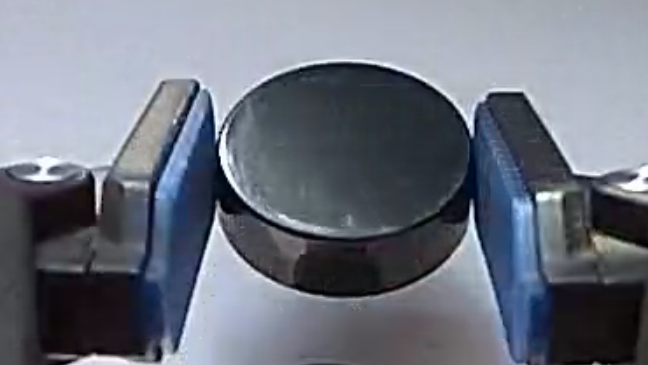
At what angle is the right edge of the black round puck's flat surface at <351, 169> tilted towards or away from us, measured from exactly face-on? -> Away from us by 2 deg.
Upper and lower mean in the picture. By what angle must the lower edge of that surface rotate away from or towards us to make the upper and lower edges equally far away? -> Turn it away from us by 42 deg.
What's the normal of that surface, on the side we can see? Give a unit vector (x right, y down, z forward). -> (0.01, -0.66, -0.75)
